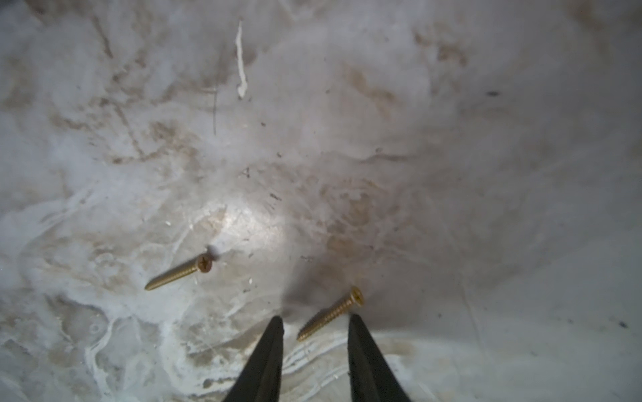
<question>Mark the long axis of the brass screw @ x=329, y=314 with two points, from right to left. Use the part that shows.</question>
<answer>x=361, y=292 and x=296, y=337</answer>
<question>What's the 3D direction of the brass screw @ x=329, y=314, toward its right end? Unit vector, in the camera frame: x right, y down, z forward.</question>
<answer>(0.72, -0.62, -0.32)</answer>
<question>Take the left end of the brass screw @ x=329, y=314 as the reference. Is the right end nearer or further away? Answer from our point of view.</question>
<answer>nearer</answer>
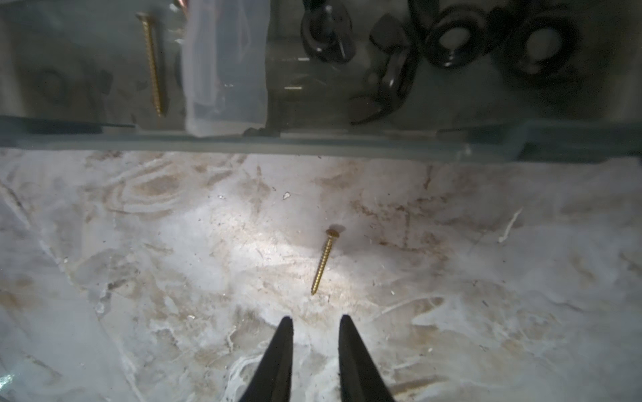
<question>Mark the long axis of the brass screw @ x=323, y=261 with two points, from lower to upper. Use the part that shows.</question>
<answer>x=312, y=295 and x=333, y=229</answer>
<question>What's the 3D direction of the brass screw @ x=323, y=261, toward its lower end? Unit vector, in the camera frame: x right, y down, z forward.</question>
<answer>(-0.30, 0.92, 0.27)</answer>
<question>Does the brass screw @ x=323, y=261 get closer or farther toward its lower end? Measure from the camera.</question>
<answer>farther</answer>
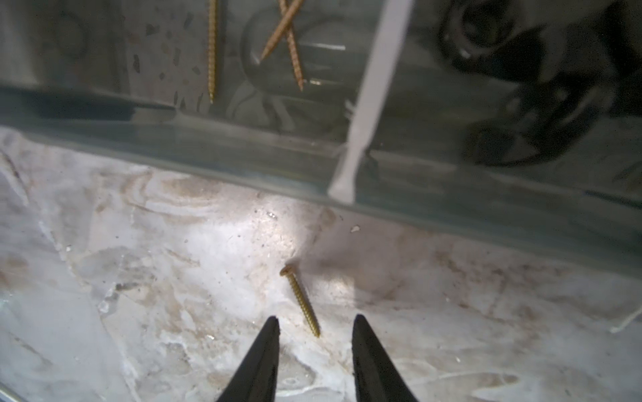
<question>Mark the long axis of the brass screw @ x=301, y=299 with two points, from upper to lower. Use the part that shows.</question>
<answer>x=285, y=265 and x=319, y=336</answer>
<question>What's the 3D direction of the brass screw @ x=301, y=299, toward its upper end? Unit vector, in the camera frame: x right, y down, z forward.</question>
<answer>(-0.40, -0.89, -0.24)</answer>
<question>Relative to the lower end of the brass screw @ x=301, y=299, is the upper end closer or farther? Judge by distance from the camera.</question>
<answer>closer</answer>
